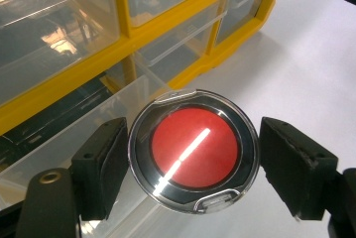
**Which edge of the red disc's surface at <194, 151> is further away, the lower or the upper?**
upper

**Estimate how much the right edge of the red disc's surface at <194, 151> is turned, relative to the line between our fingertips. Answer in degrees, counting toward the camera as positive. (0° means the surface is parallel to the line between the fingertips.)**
-1

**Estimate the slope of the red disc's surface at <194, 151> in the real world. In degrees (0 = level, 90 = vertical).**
4 deg

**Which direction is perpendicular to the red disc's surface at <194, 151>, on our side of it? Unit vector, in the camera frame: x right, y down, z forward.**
(0.04, -0.44, -0.90)

